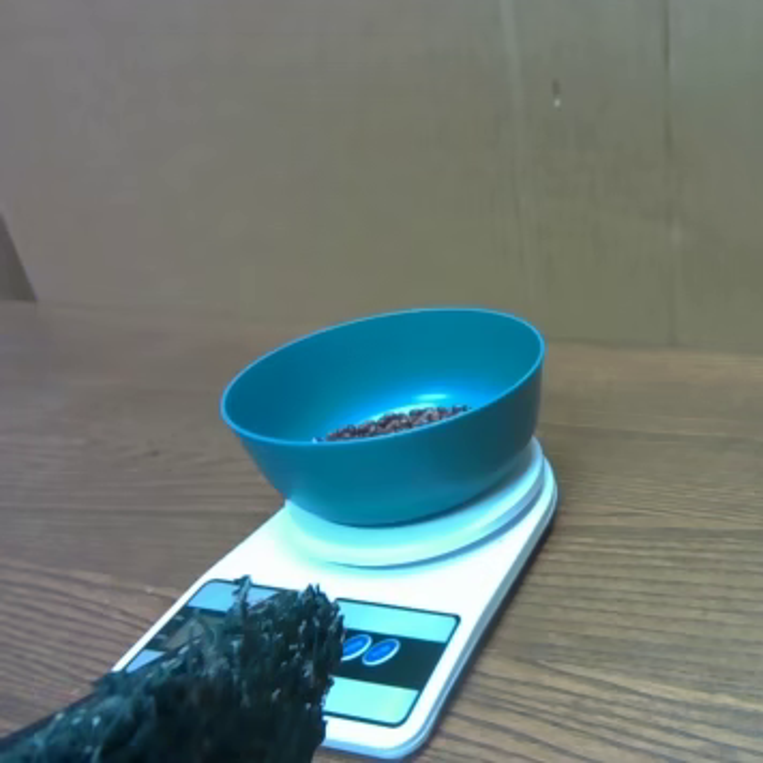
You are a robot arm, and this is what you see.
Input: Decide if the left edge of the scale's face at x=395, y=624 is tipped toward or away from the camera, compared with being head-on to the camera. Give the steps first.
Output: Normal (right, down, forward): x=-0.24, y=-0.85, z=-0.47
Result: Away.
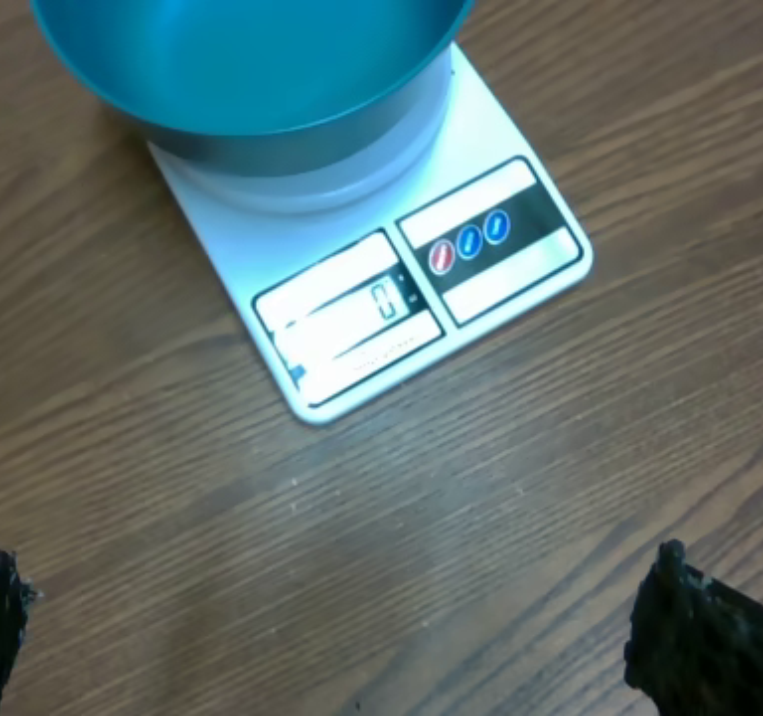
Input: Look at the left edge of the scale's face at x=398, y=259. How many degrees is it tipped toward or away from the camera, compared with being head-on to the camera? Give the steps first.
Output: Normal (right, down, forward): x=0.09, y=-0.15, z=-0.99
Result: 7 degrees toward.
